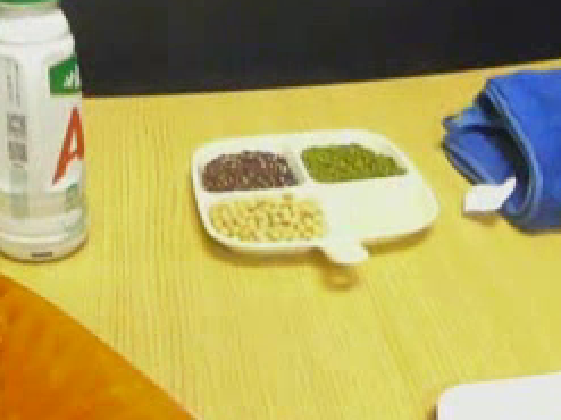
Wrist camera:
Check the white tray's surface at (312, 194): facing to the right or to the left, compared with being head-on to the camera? Right
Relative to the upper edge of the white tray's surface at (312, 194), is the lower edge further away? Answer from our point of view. No
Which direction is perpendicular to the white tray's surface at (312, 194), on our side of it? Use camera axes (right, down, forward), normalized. x=0.11, y=-0.79, z=-0.60
